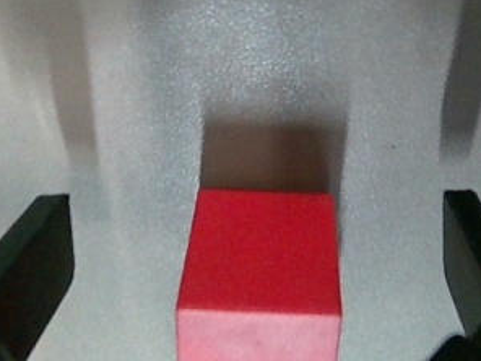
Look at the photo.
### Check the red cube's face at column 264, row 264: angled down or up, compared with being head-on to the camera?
Up

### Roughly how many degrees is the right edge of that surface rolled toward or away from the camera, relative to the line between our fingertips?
3° away

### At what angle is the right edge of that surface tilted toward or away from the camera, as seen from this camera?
0°

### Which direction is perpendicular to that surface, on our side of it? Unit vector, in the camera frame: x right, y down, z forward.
(-0.02, -0.73, -0.68)

